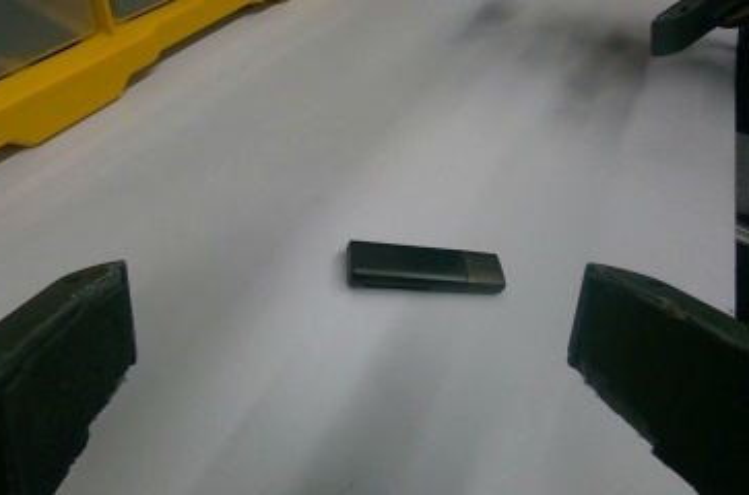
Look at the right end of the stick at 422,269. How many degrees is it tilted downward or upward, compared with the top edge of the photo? Down by 5 degrees.
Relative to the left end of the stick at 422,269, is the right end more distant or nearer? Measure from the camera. More distant.
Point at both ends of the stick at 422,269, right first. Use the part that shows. 505,277 and 345,262
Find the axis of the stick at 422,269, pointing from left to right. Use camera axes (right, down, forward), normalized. (0.97, 0.10, 0.24)
